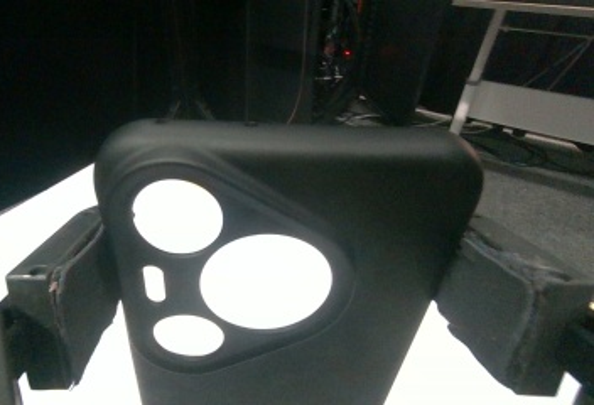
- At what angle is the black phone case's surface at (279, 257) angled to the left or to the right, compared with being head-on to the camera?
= 6 deg to the right.
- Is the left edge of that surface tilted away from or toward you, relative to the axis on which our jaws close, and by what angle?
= 1 deg away from me.
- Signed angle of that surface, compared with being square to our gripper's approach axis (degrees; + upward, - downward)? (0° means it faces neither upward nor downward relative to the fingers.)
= -7
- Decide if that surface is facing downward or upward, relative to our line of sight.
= Downward.
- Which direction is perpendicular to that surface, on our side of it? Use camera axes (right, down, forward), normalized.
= (0.14, 0.41, -0.90)
